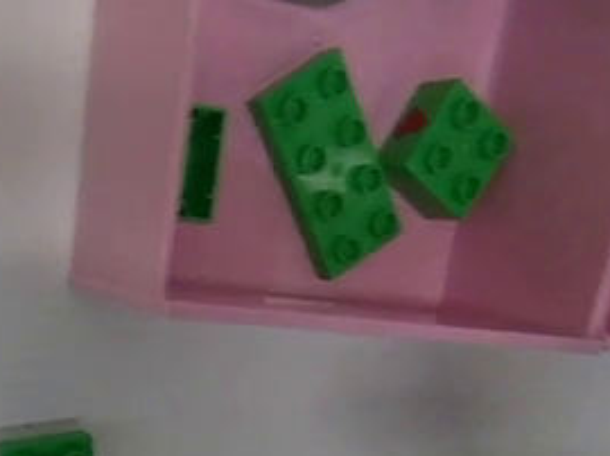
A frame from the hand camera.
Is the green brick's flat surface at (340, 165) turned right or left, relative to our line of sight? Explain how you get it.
Normal (right, down, forward): (0.50, 0.05, -0.87)
Result: Right

